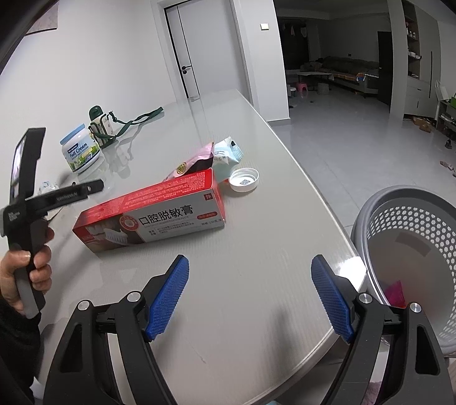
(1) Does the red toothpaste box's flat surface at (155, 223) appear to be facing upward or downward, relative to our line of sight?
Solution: down
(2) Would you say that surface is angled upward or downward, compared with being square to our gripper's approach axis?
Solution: down
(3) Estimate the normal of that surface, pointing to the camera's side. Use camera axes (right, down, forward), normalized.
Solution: x=0.08, y=0.63, z=-0.78
